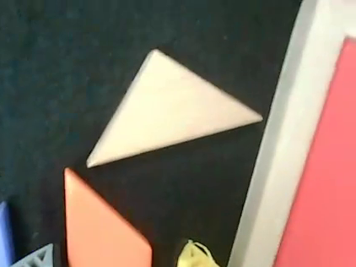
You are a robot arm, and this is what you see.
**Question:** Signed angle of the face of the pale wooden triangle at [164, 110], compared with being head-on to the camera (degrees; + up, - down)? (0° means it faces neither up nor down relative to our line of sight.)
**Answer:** -8

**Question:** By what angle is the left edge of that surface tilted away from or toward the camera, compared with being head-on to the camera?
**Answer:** 12° toward.

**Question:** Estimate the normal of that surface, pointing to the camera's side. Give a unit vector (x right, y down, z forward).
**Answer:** [0.23, 0.19, -0.95]

